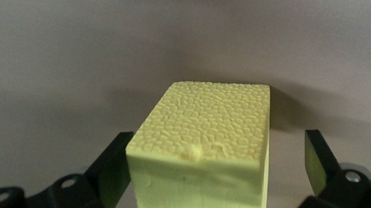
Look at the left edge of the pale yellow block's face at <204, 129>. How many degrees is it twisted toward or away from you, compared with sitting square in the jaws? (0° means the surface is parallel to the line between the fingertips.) 2 degrees away
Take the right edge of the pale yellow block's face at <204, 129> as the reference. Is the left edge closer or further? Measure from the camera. Further
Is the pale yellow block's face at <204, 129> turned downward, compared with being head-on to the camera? No
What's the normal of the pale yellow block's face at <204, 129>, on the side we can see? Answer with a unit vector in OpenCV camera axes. x=-0.12, y=-0.83, z=-0.55
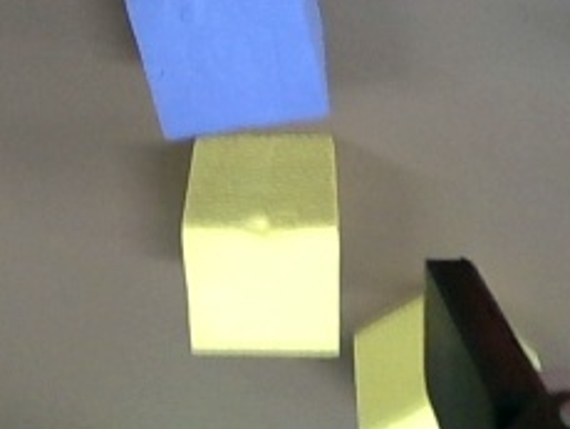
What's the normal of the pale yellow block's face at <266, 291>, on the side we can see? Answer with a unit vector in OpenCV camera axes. x=-0.03, y=0.61, z=-0.79
